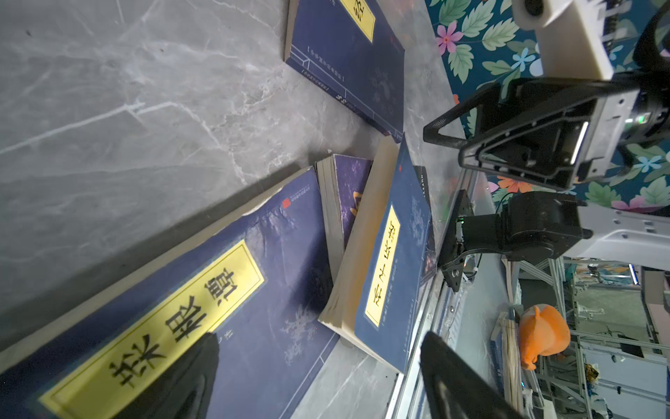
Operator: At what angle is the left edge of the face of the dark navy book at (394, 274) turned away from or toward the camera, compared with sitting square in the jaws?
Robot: 49 degrees toward the camera
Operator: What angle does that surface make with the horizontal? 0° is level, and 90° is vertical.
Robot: 8 degrees
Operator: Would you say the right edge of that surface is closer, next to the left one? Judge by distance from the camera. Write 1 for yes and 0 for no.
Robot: 0
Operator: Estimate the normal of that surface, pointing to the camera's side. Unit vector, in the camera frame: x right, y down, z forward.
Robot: (0.80, -0.06, -0.60)
